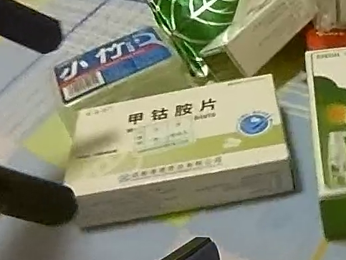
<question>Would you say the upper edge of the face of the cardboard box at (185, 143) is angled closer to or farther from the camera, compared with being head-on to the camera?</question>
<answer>Farther from the camera</answer>
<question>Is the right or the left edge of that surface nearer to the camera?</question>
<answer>The right edge</answer>
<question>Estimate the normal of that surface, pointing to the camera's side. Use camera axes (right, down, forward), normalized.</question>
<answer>x=-0.26, y=-0.72, z=-0.64</answer>
